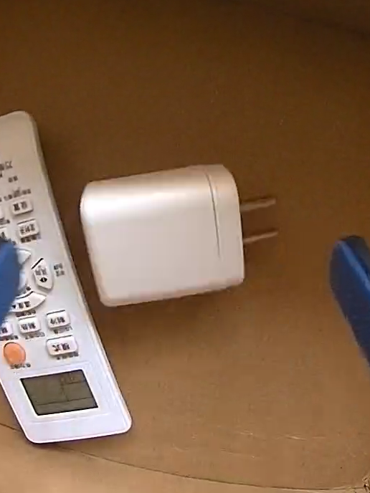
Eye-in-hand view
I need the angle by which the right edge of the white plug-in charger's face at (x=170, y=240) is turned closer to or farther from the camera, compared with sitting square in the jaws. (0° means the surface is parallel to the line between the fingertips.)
1° closer

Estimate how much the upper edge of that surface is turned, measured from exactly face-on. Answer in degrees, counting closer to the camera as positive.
8

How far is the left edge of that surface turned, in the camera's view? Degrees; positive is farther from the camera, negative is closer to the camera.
2

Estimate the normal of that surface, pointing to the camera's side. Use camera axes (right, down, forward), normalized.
x=0.01, y=0.15, z=-0.99

